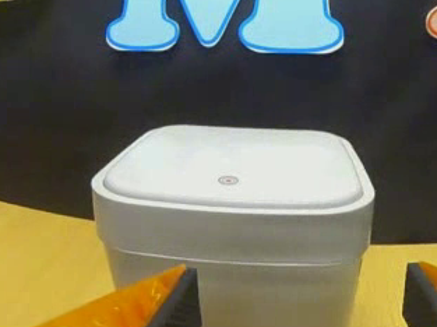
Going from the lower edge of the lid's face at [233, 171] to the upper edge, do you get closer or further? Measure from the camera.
Further
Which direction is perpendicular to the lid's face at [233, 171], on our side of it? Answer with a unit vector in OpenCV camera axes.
[-0.01, -0.93, -0.36]
